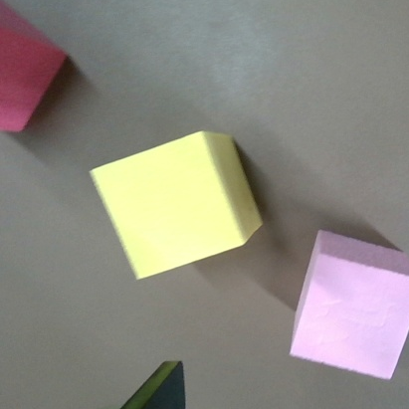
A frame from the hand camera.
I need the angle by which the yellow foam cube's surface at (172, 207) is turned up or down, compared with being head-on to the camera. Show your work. Normal (right, down, forward): [-0.29, 0.15, -0.95]
Result: 10 deg down
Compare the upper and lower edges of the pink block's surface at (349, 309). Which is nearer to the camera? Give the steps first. Normal (right, down, forward): [-0.29, 0.13, -0.95]
Result: the upper edge
